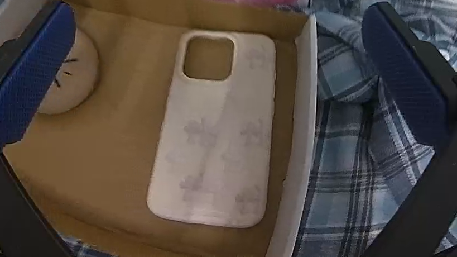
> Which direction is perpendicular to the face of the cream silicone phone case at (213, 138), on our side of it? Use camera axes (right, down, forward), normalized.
(-0.03, -0.23, -0.97)
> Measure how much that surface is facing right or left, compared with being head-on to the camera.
Left by 4 degrees
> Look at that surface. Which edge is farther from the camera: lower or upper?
The upper edge
